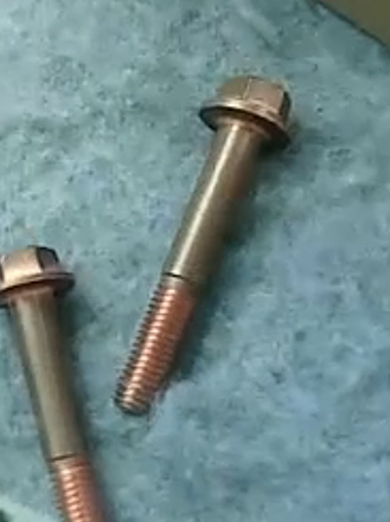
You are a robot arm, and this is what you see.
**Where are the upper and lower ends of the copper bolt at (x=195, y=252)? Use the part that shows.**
(x=265, y=80) and (x=129, y=413)

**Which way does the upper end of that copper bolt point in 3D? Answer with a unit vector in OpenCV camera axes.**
x=0.36, y=-0.91, z=0.21

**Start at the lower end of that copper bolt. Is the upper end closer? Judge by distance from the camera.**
No

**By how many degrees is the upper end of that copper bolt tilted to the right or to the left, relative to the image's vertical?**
To the right by 22 deg

